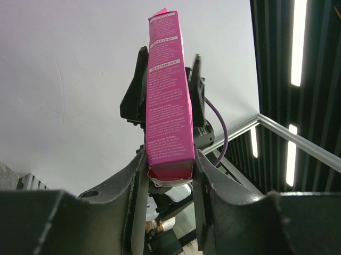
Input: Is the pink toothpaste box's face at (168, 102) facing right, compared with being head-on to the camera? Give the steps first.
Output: Normal (right, down, forward): x=-0.26, y=-0.49, z=-0.84
Result: no
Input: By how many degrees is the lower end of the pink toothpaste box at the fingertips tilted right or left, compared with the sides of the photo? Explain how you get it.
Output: Ends: lower (171, 186); upper (163, 9)
Result: right by 3°
